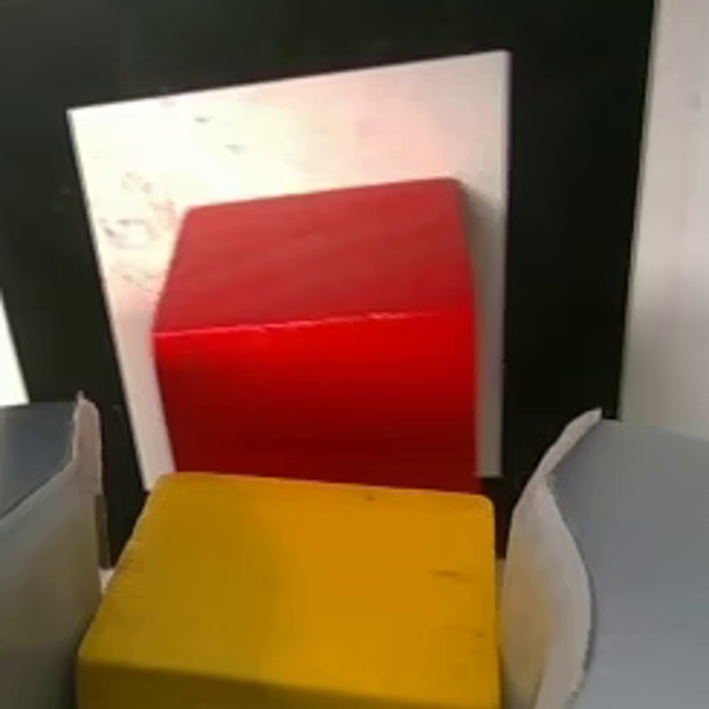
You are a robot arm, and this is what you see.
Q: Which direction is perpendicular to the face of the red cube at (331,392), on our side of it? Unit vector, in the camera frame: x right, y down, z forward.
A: [-0.04, 0.49, -0.87]
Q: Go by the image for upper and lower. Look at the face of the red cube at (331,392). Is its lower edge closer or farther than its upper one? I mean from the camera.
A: Farther
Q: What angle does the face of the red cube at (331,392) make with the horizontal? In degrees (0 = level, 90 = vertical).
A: 2°
